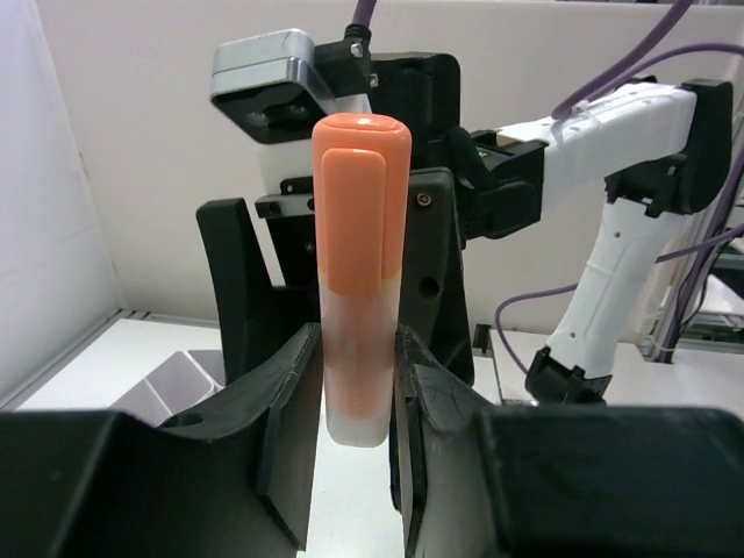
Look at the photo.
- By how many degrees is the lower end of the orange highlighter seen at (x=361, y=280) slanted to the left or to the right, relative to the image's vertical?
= Left by 1 degree.
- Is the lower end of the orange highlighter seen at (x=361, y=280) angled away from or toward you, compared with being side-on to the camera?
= Away.
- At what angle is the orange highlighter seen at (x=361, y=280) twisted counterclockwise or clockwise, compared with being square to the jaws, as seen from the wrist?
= CW by 2 degrees.
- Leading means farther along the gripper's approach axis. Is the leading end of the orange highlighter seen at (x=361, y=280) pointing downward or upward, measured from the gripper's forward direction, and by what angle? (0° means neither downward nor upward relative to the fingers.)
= Up by 72 degrees.
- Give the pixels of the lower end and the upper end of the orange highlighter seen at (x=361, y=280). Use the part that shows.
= (x=360, y=447) and (x=363, y=113)
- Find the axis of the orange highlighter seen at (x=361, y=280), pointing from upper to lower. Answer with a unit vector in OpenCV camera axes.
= x=-0.02, y=0.85, z=0.52
